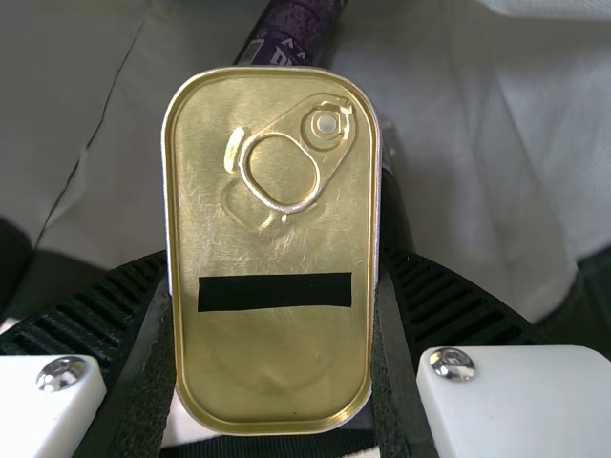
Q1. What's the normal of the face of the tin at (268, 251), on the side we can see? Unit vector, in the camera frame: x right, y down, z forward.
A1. x=0.06, y=0.11, z=-0.99

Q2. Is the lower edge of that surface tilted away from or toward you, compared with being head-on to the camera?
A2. away

